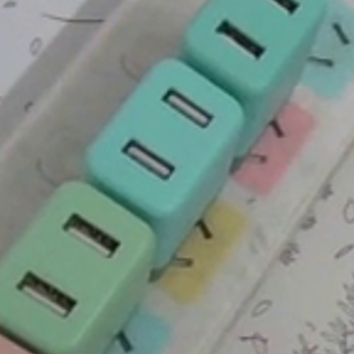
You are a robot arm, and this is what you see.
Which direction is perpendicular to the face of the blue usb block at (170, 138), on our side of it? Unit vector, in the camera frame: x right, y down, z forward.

x=0.12, y=-0.46, z=-0.88

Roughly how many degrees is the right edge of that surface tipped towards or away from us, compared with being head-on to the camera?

away by 8 degrees

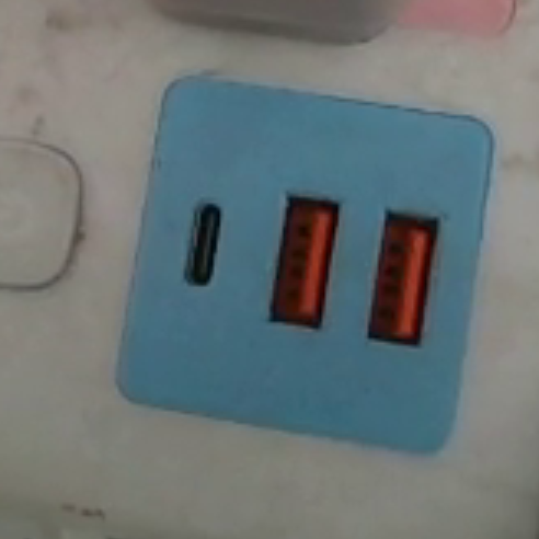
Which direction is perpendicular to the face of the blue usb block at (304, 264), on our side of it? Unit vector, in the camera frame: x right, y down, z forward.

x=-0.04, y=0.01, z=-1.00

